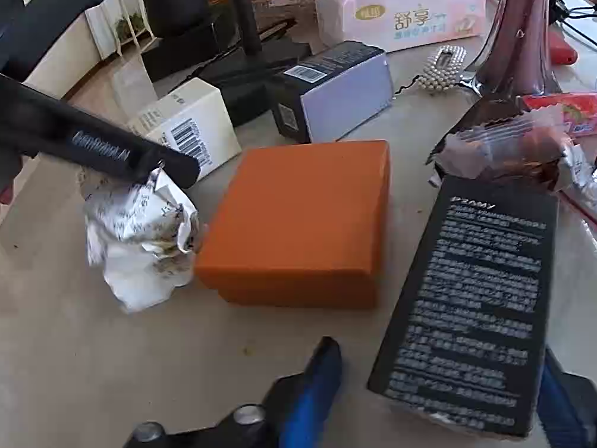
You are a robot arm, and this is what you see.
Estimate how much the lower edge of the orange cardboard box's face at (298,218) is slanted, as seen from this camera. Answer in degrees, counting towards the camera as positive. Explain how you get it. Normal (right, down, forward): [-0.28, -0.63, -0.72]
Result: 42
